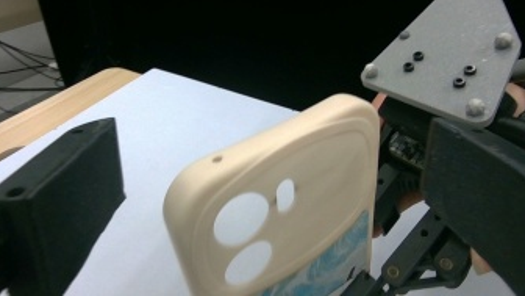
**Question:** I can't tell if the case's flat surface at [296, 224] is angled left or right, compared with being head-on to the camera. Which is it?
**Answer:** Right

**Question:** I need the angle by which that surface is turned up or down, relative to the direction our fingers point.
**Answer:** Down by 8 degrees

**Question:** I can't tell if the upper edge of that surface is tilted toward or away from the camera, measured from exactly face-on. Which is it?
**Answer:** Toward

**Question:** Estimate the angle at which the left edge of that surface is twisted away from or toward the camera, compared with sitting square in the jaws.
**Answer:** Toward by 32 degrees

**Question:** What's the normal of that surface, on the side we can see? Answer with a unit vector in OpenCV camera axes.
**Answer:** x=0.57, y=0.45, z=-0.69

